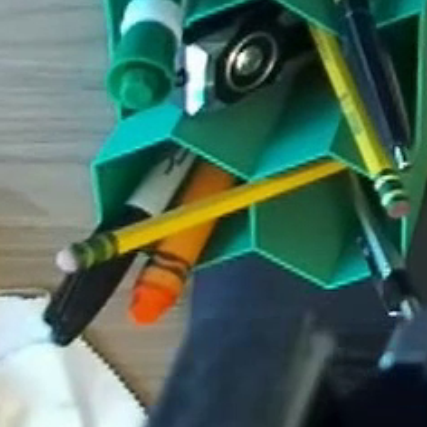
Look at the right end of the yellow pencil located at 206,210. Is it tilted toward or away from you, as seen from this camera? Away from me.
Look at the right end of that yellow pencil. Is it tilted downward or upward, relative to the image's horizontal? Upward.
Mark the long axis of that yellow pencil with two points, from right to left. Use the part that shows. 343,161 and 57,263
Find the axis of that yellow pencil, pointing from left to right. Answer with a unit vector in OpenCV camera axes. x=0.68, y=-0.25, z=0.69
